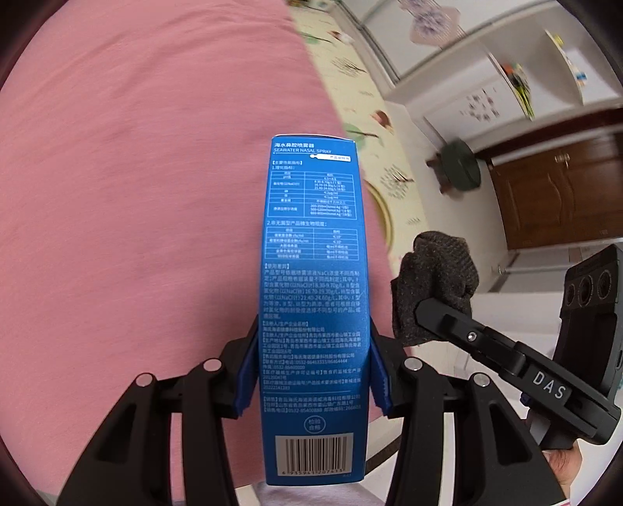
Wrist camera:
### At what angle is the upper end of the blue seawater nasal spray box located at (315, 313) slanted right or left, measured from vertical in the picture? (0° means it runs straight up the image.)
Right by 1°.

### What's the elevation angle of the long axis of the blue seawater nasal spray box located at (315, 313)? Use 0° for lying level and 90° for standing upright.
5°.

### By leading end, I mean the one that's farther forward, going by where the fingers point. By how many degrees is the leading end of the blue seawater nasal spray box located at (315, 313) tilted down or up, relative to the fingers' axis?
Up by 62°.

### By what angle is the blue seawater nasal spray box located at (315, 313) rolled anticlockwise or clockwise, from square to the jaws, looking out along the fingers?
Clockwise by 1°.

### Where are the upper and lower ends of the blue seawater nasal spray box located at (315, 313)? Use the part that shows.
(317, 135) and (313, 487)

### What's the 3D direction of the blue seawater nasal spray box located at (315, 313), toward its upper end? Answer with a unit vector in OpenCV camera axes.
(0.02, -0.97, 0.25)

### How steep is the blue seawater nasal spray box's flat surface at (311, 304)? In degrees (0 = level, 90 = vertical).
20°.

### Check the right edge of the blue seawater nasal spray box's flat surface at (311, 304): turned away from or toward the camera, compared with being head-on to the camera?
Away.

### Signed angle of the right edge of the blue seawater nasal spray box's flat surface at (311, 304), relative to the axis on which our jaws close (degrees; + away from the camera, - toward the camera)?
8

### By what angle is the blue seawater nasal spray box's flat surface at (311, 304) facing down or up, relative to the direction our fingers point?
Up by 27°.

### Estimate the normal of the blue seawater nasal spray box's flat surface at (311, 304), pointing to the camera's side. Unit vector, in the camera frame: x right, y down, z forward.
(0.14, -0.24, -0.96)

